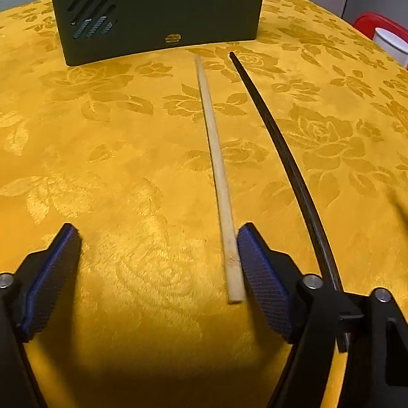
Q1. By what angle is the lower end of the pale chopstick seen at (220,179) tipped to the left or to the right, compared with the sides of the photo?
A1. To the right by 9 degrees.

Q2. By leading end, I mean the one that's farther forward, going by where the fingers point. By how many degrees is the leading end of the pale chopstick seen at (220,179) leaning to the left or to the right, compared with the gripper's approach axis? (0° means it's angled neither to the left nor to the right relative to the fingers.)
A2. To the right by 1 degree.

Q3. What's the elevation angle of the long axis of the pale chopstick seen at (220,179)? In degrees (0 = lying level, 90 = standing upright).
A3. 0 degrees.

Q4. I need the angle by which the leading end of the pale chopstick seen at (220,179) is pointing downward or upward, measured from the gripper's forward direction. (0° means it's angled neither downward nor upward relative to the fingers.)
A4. Upward by 35 degrees.

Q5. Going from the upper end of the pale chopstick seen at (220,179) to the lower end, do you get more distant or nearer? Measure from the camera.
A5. Nearer.

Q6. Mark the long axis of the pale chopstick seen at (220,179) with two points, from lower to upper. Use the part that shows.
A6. (235,303) and (196,56)

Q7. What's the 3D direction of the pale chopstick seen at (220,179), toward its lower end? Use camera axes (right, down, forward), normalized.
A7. (0.09, 0.86, -0.50)

